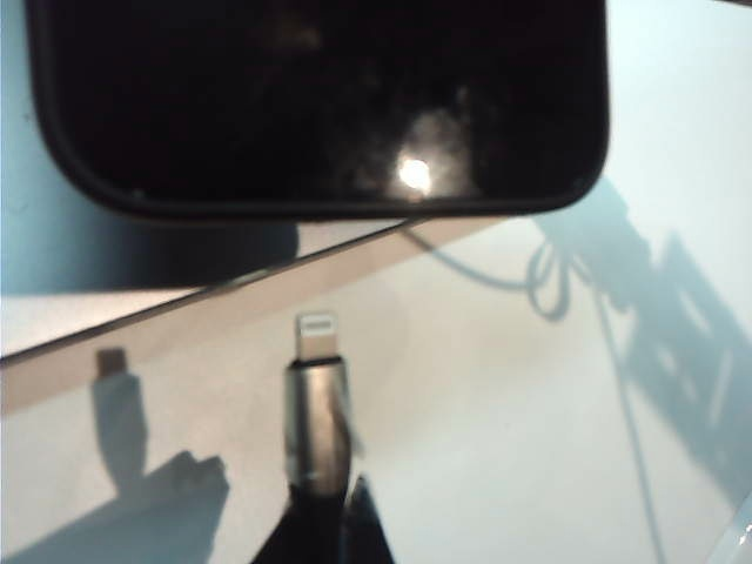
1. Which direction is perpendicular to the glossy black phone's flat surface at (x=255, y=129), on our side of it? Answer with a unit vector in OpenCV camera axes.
[0.34, -0.01, -0.94]
